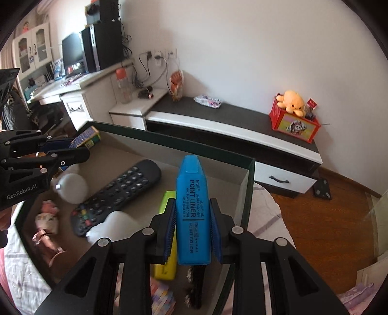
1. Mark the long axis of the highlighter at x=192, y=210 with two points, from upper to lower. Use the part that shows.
x=190, y=155 and x=195, y=265
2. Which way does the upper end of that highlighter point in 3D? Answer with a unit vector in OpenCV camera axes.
[-0.05, -0.73, 0.68]
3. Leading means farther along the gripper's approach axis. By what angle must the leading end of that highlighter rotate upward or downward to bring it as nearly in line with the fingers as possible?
Turn it 36 deg downward
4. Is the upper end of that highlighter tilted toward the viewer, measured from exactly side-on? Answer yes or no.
No
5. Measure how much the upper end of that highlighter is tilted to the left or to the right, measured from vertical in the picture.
3 deg to the left
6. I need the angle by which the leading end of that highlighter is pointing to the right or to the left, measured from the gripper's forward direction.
3 deg to the left
